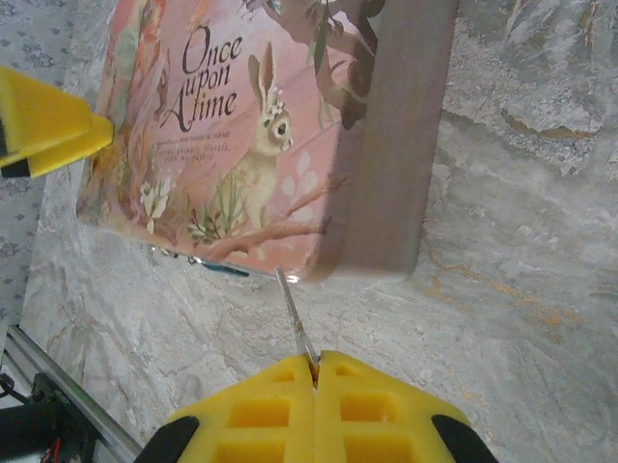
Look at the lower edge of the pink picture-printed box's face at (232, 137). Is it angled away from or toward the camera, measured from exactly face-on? Toward
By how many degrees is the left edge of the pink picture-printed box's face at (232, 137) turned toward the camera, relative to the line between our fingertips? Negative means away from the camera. -39
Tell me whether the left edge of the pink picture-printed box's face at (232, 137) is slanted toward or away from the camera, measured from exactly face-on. Away
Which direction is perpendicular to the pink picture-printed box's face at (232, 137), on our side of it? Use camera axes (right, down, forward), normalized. x=-0.64, y=-0.13, z=-0.75
